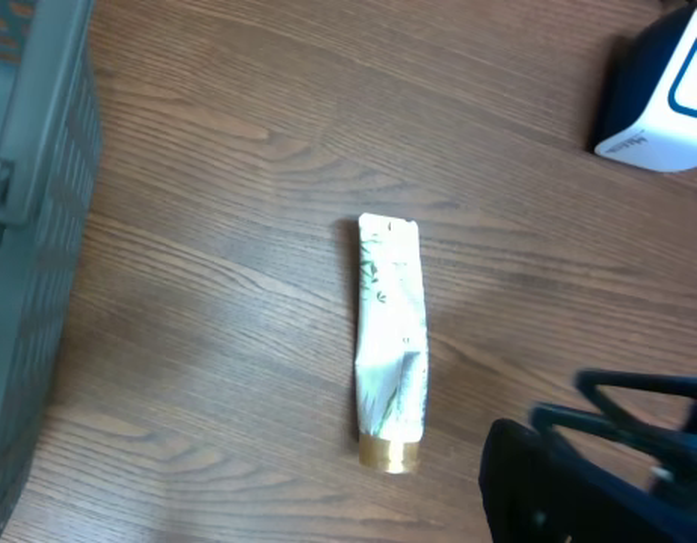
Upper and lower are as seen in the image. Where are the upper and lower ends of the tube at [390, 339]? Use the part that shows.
[388, 213] and [392, 472]
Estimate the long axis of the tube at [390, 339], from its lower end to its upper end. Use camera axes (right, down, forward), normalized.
x=-0.01, y=-1.00, z=0.09
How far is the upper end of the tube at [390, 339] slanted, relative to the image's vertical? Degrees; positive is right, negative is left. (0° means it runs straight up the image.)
-1
